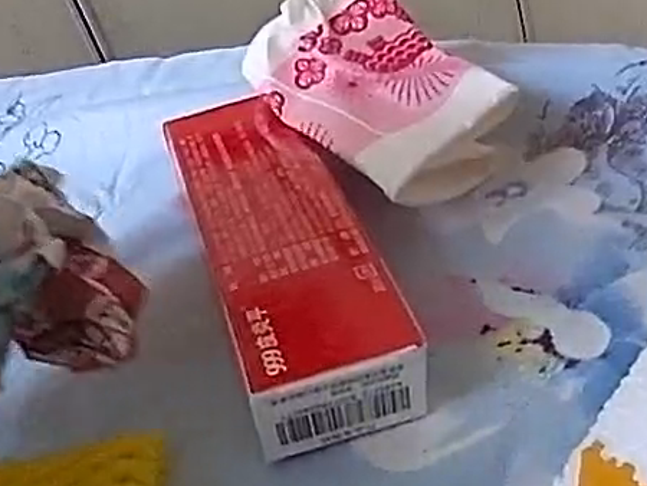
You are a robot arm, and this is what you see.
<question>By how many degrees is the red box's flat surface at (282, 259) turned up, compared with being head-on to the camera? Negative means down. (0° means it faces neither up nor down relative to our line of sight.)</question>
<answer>52</answer>
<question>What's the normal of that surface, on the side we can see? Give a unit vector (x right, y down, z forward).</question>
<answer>(-0.15, -0.79, -0.60)</answer>
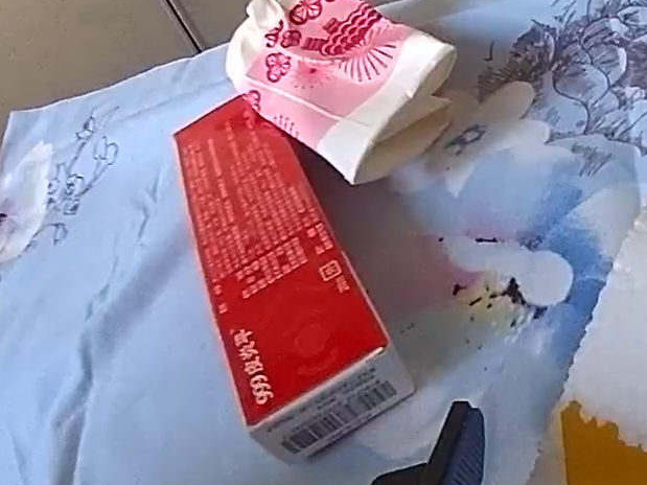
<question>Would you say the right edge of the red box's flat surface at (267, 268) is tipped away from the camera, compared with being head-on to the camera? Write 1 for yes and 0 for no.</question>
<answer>0</answer>
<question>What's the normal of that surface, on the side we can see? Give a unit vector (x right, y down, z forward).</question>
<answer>(-0.40, -0.62, -0.68)</answer>
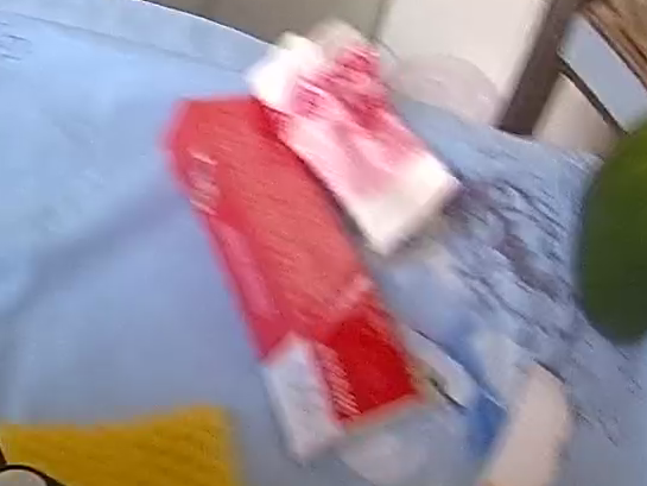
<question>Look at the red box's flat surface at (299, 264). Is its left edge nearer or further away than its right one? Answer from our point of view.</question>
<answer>Nearer.</answer>
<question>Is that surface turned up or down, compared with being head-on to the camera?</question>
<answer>Up.</answer>
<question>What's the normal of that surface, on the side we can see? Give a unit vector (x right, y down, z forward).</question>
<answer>(0.43, -0.61, -0.66)</answer>
